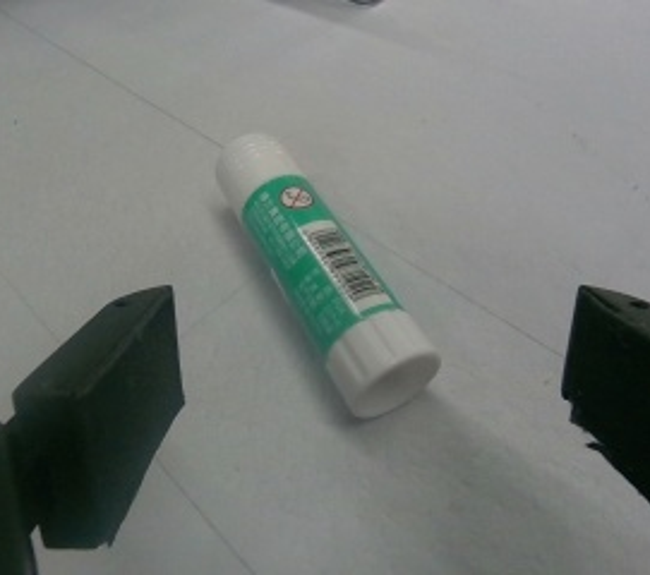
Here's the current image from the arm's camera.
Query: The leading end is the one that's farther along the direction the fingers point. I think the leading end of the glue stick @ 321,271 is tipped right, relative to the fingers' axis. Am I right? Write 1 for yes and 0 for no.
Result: 0
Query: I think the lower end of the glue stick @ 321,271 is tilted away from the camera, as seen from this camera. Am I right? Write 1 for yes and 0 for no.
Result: 0
